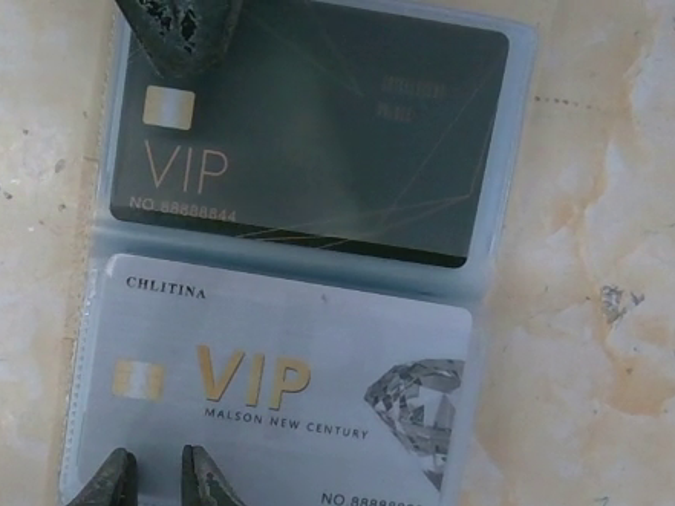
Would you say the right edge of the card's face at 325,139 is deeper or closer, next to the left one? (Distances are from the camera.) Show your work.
Normal (right, down, forward): [0.28, 0.00, -0.96]
Result: Deeper.
